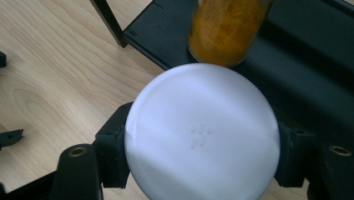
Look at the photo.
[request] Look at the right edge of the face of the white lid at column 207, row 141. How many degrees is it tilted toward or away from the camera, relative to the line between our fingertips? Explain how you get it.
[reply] Normal (right, down, forward): x=-0.03, y=-0.22, z=-0.97
Line between the fingertips: x=1.00, y=0.01, z=0.01
Result: 2 degrees toward
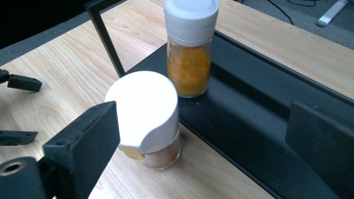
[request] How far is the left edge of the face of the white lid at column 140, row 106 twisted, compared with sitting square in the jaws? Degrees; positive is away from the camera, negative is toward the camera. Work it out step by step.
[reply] Normal (right, down, forward): x=-0.02, y=-0.54, z=-0.84
Line between the fingertips: x=1.00, y=0.01, z=-0.03
Result: 0
